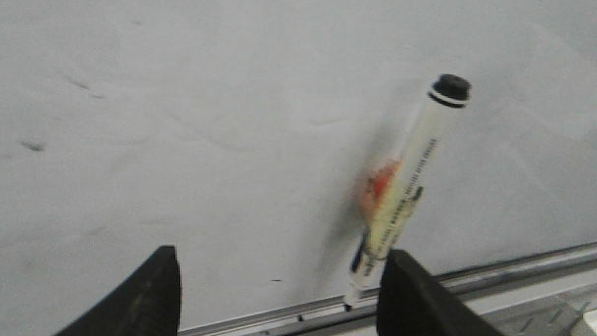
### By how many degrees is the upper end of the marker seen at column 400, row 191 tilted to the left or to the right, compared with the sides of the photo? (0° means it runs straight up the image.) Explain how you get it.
Ends: upper column 454, row 75; lower column 348, row 307
Result: To the right by 25 degrees

